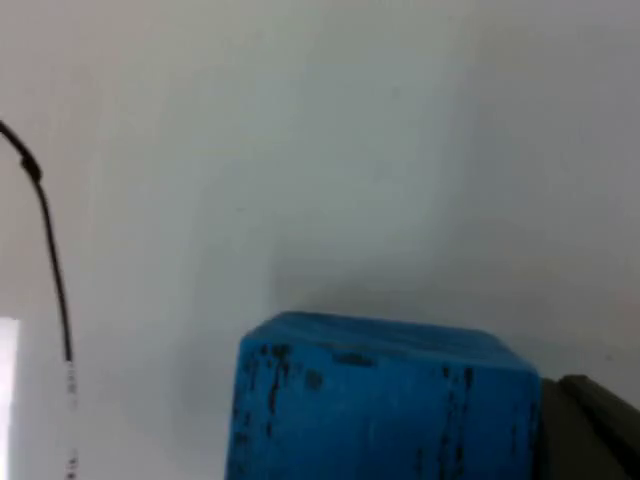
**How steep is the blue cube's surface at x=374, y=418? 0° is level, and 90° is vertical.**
4 degrees

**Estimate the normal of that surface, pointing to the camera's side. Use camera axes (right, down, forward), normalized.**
[-0.12, -0.13, -0.98]

